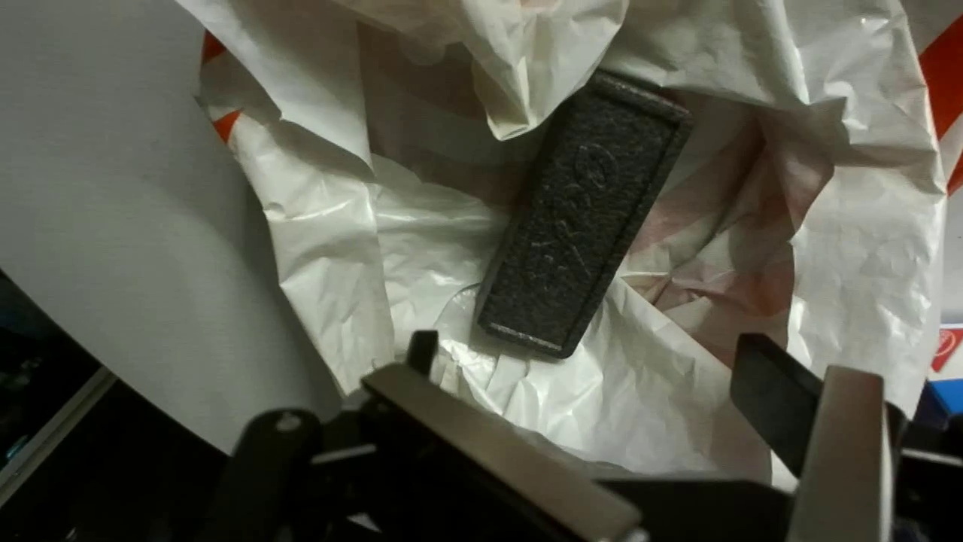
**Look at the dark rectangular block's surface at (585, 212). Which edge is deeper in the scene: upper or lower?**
The lower edge

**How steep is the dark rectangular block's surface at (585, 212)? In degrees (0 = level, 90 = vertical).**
2 degrees

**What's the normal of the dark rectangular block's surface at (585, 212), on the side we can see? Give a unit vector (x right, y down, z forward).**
[-0.12, 0.55, -0.83]

